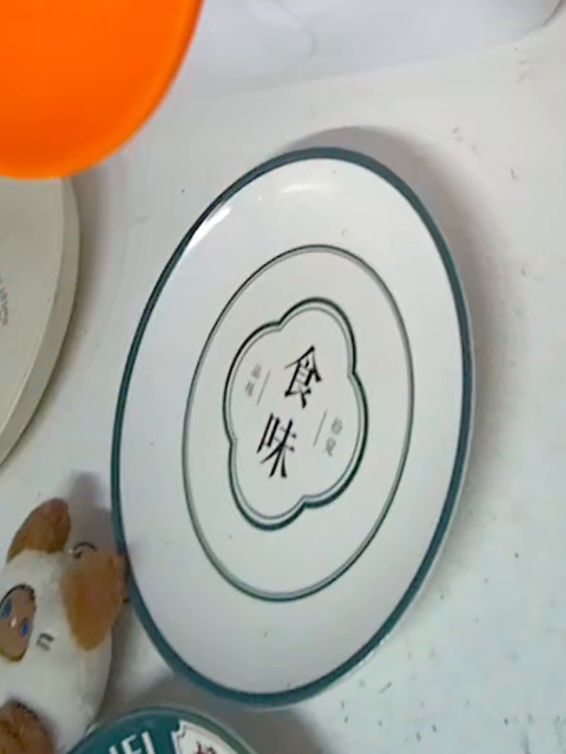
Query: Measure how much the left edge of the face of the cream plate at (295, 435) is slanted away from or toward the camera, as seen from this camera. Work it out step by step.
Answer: Normal (right, down, forward): [-0.67, -0.15, -0.73]
Result: away from the camera by 42 deg
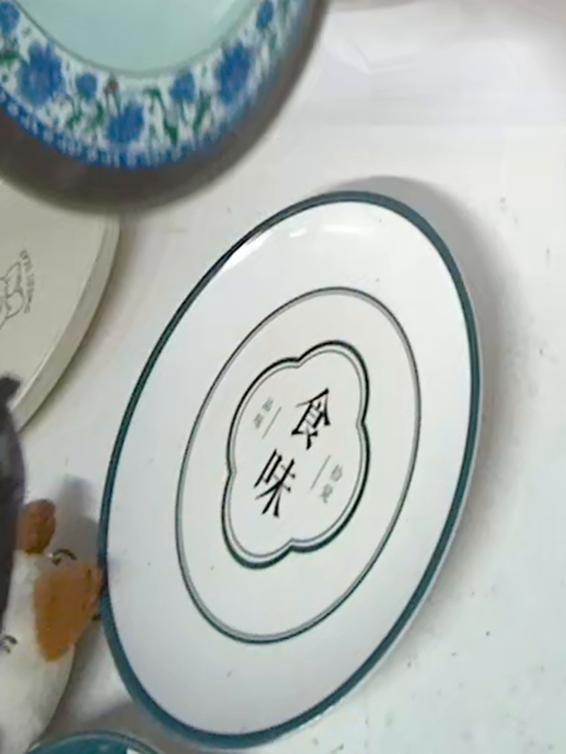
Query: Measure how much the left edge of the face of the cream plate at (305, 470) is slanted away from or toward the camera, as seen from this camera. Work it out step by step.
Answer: Normal (right, down, forward): [-0.63, -0.30, -0.71]
Result: away from the camera by 40 deg
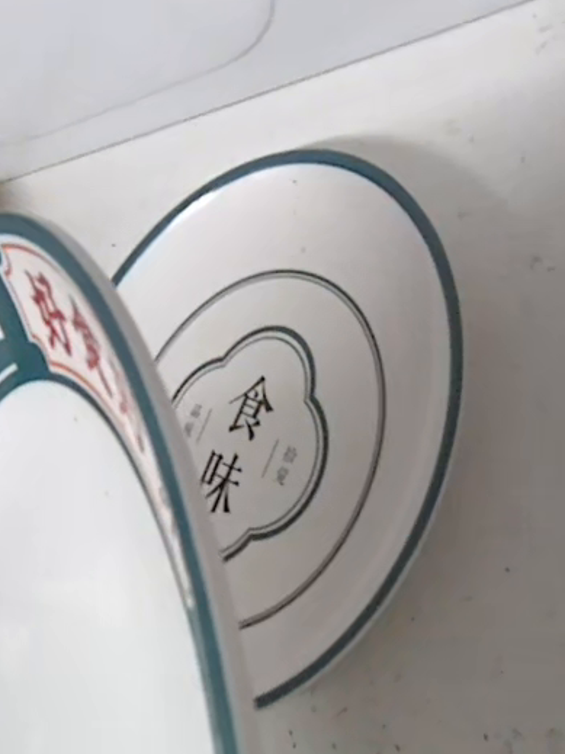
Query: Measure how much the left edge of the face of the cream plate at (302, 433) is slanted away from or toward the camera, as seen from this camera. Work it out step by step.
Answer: Normal (right, down, forward): [-0.62, -0.36, -0.70]
Result: away from the camera by 40 deg
